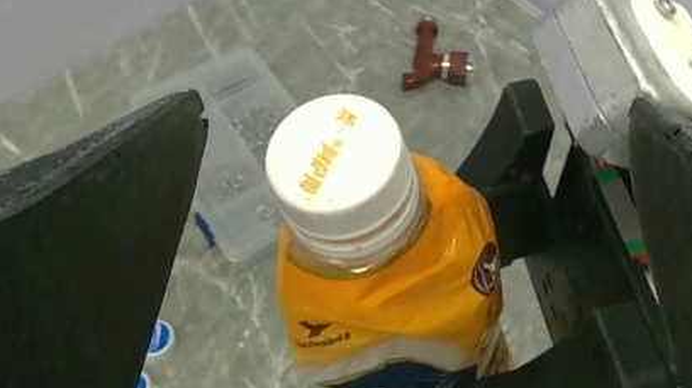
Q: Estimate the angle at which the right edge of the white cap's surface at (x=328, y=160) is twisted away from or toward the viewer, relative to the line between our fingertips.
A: toward the viewer by 1°
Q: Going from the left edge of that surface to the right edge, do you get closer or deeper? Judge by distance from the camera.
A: closer
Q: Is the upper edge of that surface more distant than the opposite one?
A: yes
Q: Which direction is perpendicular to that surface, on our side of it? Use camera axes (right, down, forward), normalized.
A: (-0.12, -0.34, -0.93)
